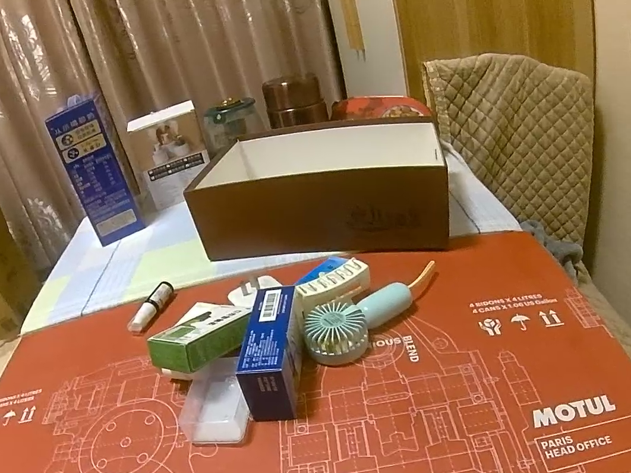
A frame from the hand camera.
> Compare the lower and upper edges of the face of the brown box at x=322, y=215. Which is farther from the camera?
Lower
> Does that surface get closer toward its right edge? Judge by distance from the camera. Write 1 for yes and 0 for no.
1
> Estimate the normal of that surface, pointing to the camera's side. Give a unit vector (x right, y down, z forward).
[-0.16, 0.52, -0.84]
